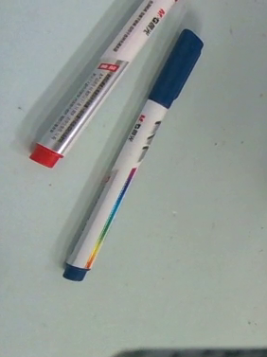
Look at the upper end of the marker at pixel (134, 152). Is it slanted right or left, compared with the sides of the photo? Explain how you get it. Ends: upper (195, 33); lower (69, 279)
Result: right
